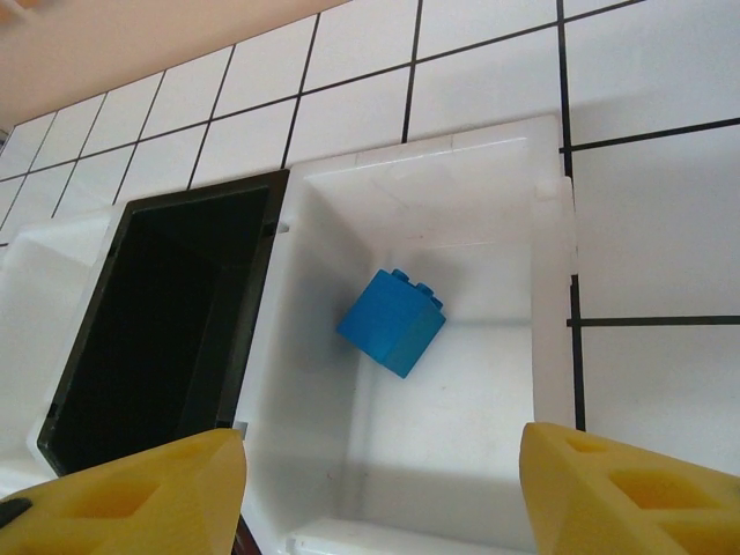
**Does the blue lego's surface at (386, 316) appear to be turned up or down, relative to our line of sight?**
Up.

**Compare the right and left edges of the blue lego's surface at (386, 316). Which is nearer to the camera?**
Right.

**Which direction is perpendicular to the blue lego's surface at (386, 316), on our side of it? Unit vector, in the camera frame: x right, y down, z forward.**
[-0.38, -0.38, -0.84]

